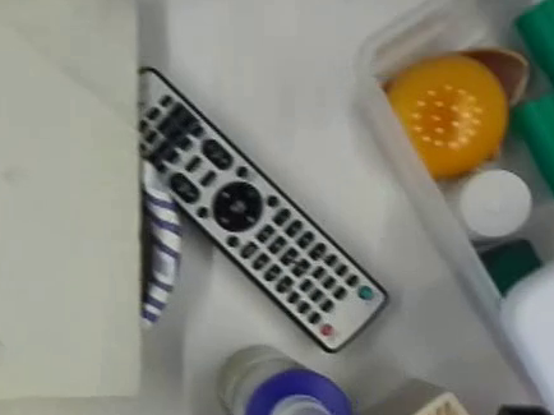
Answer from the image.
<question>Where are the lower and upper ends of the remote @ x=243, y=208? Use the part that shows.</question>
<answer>x=360, y=332 and x=127, y=85</answer>
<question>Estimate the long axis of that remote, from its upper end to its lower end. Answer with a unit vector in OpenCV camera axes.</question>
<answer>(0.68, 0.73, 0.00)</answer>
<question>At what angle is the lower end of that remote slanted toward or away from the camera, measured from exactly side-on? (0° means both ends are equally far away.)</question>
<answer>1 degree toward</answer>
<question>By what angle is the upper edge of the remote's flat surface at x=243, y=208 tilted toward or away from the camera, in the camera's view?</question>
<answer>6 degrees away</answer>
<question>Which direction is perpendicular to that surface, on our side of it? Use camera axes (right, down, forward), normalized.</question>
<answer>(0.11, -0.10, -0.99)</answer>
